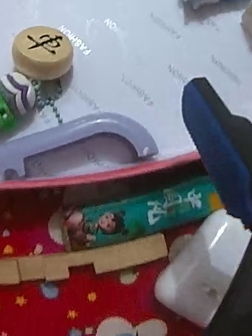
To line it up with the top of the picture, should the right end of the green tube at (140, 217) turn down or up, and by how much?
Turn it down by 16 deg
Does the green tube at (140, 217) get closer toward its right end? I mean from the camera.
No
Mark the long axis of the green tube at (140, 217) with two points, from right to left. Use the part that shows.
(217, 191) and (60, 235)
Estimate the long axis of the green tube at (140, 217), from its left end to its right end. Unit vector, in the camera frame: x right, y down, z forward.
(0.96, -0.24, 0.16)
